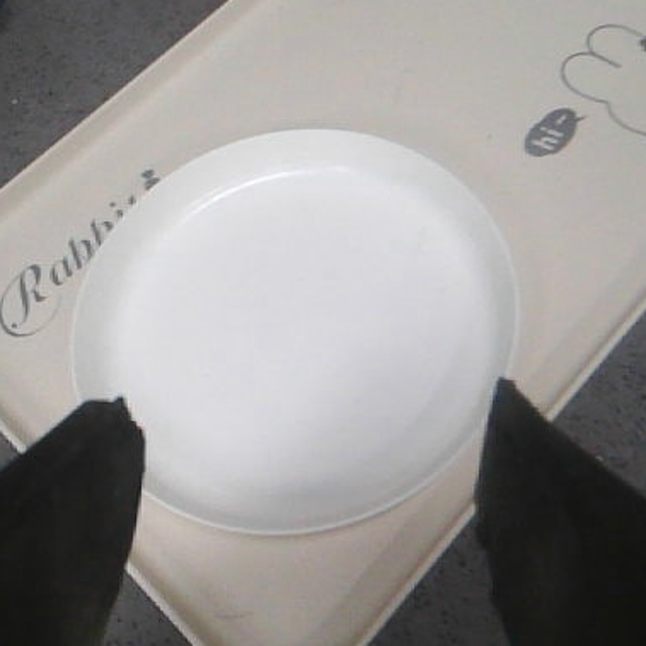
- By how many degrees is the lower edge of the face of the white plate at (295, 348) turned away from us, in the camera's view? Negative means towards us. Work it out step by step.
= Normal (right, down, forward): x=-0.12, y=-0.43, z=-0.89
Result: -24
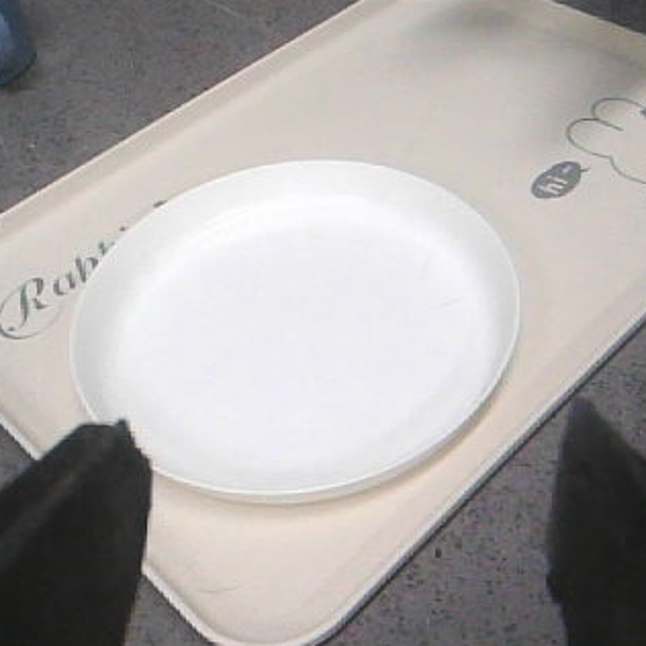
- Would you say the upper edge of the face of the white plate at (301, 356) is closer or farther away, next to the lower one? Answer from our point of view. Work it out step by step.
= Normal (right, down, forward): x=-0.12, y=-0.67, z=-0.74
Result: farther away
